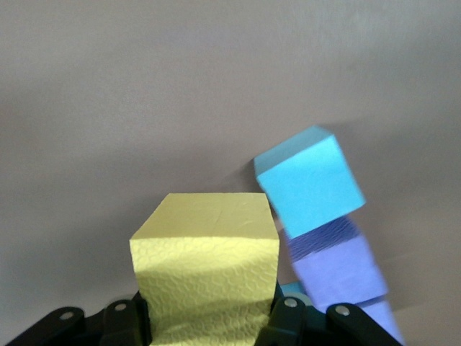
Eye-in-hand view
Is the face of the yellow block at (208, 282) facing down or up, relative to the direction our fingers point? down
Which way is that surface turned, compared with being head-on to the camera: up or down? down
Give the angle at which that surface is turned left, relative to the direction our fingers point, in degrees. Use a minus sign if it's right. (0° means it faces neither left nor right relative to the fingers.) 2
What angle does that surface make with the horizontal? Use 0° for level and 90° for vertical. 3 degrees
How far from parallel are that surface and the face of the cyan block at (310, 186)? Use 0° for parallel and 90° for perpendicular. 3 degrees
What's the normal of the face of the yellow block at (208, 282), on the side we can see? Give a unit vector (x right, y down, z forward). (-0.03, 0.26, -0.96)
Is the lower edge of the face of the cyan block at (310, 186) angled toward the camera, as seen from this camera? no
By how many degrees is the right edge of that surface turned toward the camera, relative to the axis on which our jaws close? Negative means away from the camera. 5
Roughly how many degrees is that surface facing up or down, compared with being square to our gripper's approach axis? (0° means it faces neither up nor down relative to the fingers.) down by 10 degrees
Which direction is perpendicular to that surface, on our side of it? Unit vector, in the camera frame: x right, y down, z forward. (-0.08, 0.29, -0.96)
